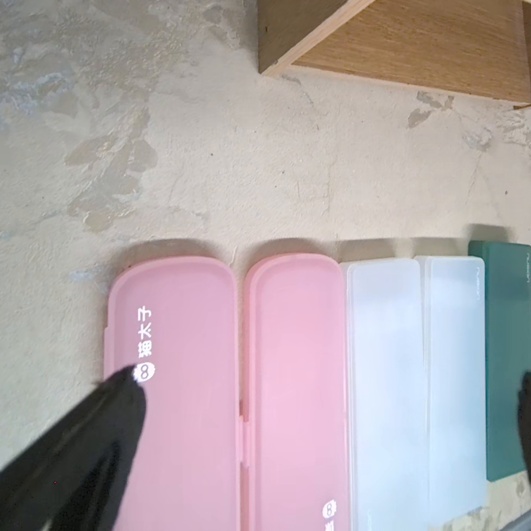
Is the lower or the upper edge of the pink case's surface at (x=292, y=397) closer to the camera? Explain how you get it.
Normal (right, down, forward): x=0.41, y=0.09, z=-0.91
Result: upper
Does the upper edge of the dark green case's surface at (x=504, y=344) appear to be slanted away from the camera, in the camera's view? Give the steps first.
Normal (right, down, forward): x=0.29, y=0.15, z=-0.95
Result: no
